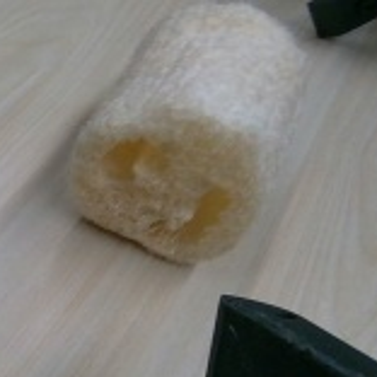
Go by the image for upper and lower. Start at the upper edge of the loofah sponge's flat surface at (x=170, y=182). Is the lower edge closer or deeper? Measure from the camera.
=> deeper
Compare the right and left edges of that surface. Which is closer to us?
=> the right edge
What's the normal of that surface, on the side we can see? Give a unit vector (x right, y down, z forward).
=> (-0.17, 0.65, -0.74)
